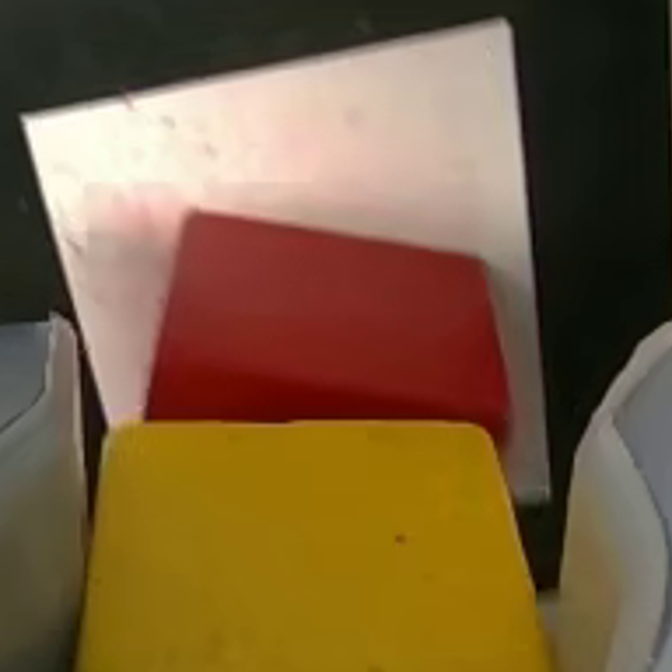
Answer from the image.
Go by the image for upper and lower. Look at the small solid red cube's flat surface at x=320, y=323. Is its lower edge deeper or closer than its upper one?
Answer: closer
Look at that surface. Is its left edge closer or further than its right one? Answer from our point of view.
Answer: closer
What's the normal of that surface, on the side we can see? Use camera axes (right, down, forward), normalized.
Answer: [0.17, -0.86, -0.49]
